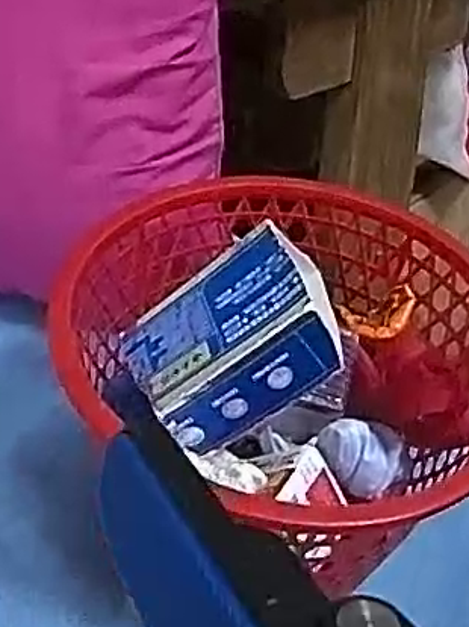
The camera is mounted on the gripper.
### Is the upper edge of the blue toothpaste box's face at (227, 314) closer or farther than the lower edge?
farther

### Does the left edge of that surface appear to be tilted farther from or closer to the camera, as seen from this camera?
farther

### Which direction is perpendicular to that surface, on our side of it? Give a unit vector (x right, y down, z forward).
[-0.52, -0.42, -0.74]

